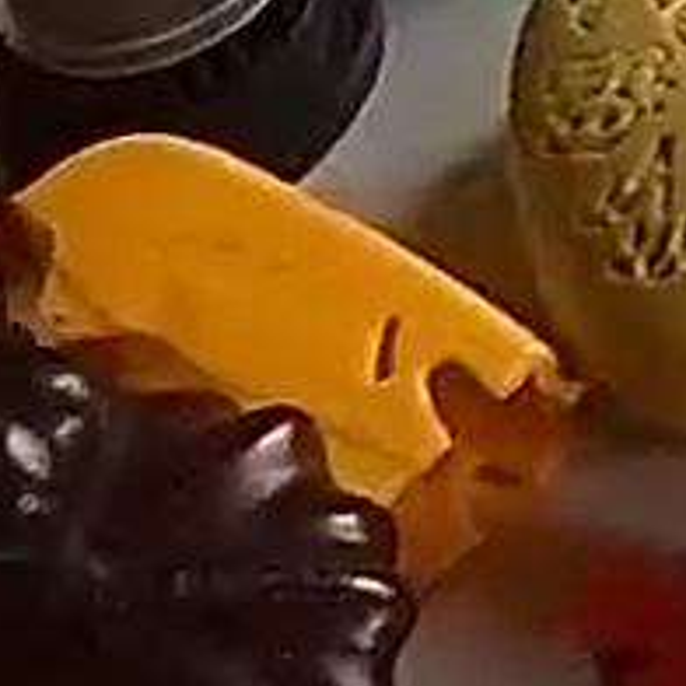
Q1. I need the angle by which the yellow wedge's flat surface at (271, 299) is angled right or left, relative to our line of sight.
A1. Left by 13°

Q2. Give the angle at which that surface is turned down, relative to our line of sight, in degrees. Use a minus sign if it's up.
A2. -35

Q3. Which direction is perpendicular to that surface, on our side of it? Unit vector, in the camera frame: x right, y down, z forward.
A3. x=-0.16, y=-0.54, z=-0.82

